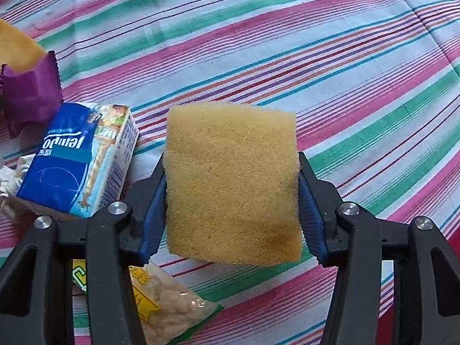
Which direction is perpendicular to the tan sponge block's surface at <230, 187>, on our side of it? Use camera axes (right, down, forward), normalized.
(0.08, -0.08, -0.99)
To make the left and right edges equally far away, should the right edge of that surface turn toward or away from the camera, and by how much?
Turn it 4° toward the camera.
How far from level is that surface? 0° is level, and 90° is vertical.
6°.
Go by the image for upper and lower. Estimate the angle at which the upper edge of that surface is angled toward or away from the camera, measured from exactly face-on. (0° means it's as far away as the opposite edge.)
1° away.
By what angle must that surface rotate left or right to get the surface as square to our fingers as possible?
Turn it 6° left.
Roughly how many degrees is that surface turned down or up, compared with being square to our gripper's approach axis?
37° up.
